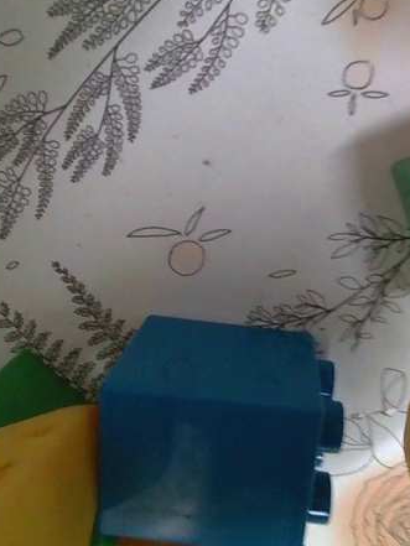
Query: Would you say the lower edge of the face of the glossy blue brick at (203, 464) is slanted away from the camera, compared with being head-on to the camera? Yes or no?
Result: yes
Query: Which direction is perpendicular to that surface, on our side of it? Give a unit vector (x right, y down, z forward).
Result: [-0.15, 0.26, -0.95]
